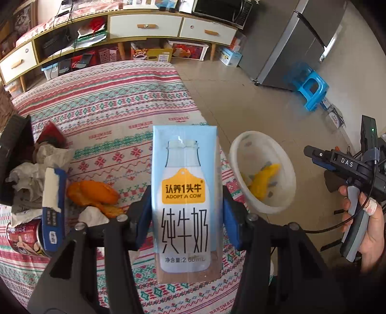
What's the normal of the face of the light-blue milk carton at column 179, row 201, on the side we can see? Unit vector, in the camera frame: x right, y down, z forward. (0.15, -0.25, -0.96)
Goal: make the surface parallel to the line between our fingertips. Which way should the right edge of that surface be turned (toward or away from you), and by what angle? Turn it 5° toward me.
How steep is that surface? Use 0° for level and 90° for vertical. 16°.
